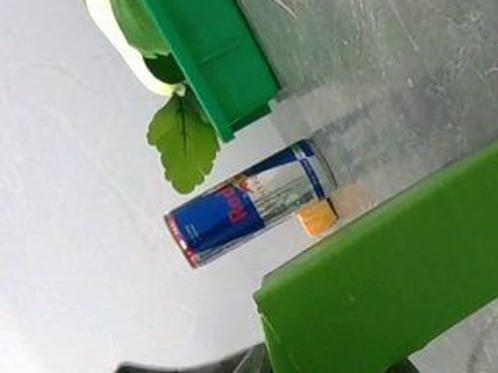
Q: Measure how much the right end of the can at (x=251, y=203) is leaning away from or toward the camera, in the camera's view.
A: 2 deg away from the camera
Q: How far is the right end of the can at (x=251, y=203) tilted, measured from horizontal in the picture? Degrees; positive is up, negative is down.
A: 28
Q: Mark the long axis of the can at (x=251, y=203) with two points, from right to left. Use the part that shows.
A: (x=325, y=163) and (x=176, y=243)
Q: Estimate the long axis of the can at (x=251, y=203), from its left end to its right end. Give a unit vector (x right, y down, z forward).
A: x=0.88, y=-0.47, z=0.04
